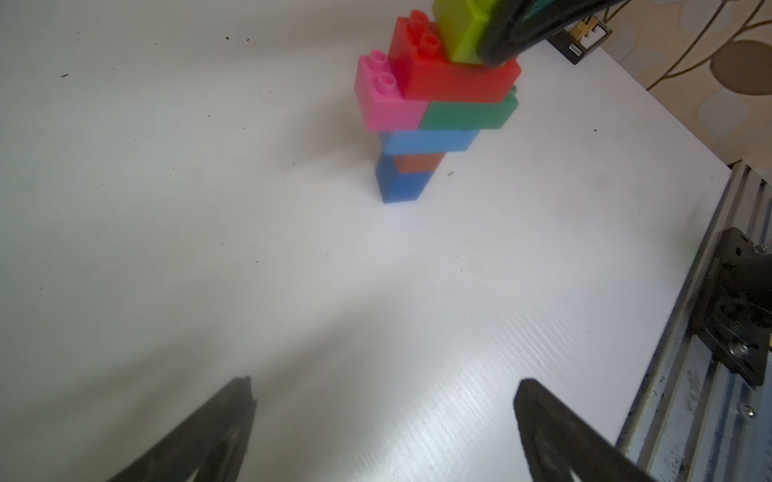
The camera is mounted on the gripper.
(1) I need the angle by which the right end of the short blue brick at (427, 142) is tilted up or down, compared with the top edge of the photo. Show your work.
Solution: Ends: right (478, 141); left (379, 143)
Result: 1° up
